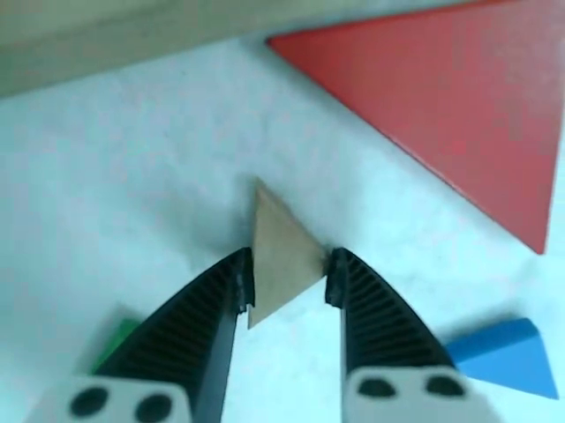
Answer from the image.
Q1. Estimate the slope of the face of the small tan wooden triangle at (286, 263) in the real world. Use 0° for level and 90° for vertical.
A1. 6°

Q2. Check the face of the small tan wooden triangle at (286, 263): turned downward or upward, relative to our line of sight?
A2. down

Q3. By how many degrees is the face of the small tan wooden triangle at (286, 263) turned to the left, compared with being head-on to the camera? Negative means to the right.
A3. -4

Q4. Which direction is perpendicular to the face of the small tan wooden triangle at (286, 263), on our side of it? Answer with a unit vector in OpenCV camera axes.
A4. [0.05, 0.34, -0.94]

